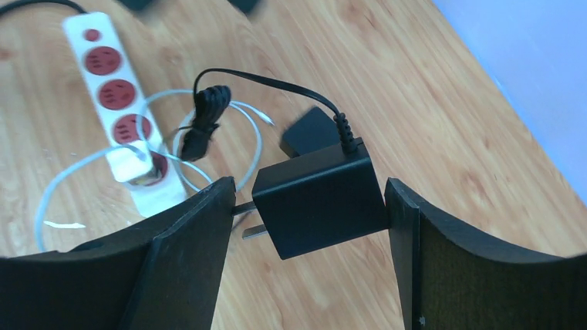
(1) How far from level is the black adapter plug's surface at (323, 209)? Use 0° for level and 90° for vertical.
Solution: 40 deg
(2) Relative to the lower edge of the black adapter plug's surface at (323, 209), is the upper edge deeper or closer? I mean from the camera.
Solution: closer
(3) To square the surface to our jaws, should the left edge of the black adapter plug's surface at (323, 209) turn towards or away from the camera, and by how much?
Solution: turn it 3 deg away from the camera
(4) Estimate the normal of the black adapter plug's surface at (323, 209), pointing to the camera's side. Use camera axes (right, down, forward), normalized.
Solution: [-0.04, 0.35, -0.94]
